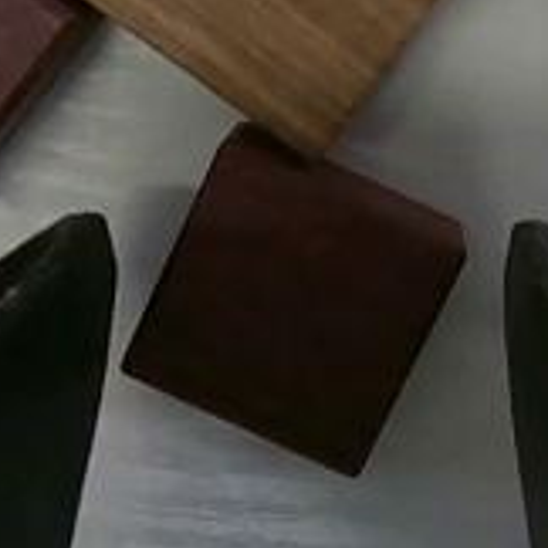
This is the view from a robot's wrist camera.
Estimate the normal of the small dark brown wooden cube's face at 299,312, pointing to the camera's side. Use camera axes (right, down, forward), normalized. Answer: x=-0.09, y=0.26, z=-0.96
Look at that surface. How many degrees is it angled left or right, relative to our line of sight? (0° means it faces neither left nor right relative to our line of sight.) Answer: Left by 4 degrees
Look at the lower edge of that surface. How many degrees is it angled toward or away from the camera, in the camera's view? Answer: Away by 17 degrees
